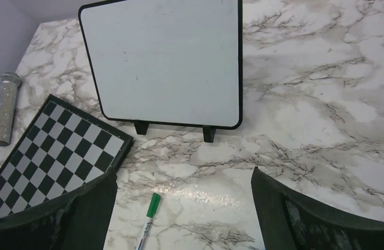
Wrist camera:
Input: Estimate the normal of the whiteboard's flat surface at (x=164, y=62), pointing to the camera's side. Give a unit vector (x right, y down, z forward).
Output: (-0.43, 0.34, -0.84)
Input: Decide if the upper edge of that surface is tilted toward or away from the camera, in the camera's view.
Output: Toward the camera
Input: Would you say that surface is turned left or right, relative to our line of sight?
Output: Left
